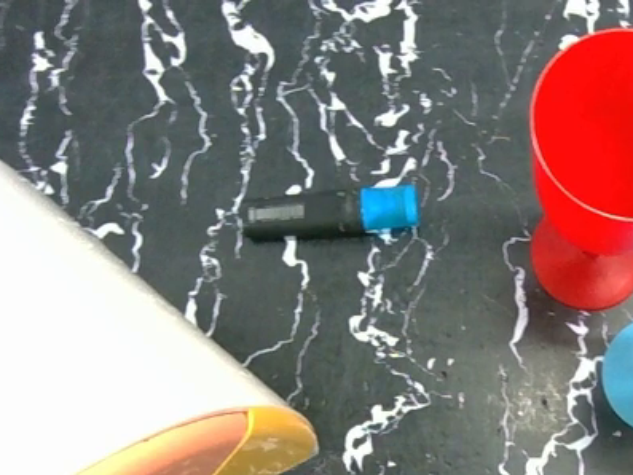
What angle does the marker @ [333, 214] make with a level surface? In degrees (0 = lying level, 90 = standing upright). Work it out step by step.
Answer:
Ends: left [242, 224]; right [418, 205]
Axis, right to left (right, down, forward): x=-0.95, y=0.14, z=0.27
Up: x=-0.24, y=-0.35, z=-0.91
Result: 4 deg.
